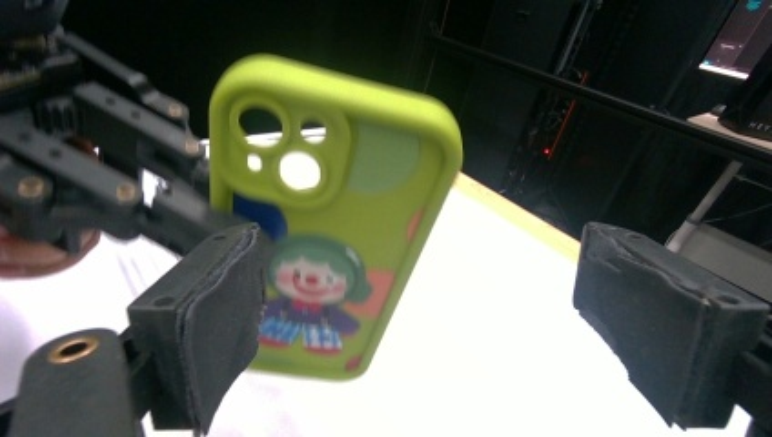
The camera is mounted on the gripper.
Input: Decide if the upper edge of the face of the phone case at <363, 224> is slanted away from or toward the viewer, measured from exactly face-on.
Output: Toward.
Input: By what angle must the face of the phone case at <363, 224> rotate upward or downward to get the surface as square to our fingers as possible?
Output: Turn it 16 degrees up.
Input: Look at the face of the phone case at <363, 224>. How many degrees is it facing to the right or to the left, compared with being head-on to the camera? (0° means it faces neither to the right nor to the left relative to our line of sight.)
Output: 7 degrees left.
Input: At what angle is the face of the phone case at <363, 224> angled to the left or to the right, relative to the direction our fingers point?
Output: 3 degrees left.
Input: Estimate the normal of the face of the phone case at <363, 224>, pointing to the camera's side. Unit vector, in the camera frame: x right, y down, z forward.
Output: [-0.05, 0.55, -0.83]
